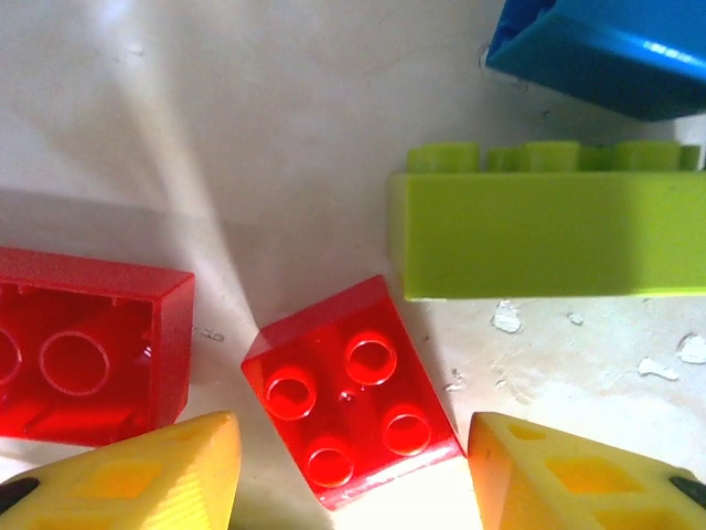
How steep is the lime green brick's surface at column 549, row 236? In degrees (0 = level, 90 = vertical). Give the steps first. Normal (right, down, forward): x=0.04, y=0.21, z=-0.98
Up: x=0.01, y=0.21, z=-0.98
Result: 2 deg
